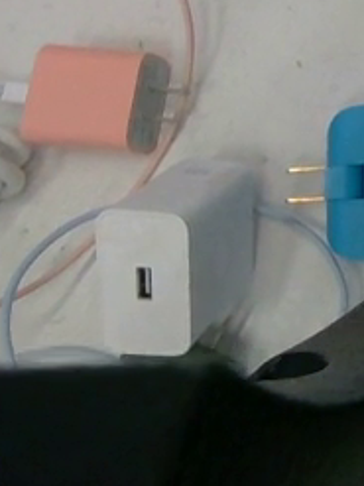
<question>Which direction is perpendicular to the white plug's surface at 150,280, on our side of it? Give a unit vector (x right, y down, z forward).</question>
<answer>[-0.41, 0.38, -0.83]</answer>
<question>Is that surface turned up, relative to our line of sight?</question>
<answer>no</answer>
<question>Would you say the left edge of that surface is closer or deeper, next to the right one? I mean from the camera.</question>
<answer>deeper</answer>
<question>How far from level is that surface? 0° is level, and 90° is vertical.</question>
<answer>23 degrees</answer>
